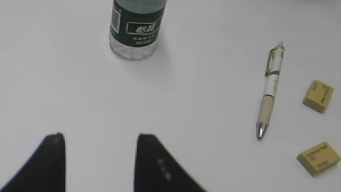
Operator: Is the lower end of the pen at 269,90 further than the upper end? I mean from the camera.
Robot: No
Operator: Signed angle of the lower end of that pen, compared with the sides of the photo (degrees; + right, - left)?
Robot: -11
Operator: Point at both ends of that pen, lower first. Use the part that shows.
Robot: 260,140 and 279,41
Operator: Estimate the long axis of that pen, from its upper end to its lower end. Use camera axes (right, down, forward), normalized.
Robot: (-0.29, 0.74, -0.61)
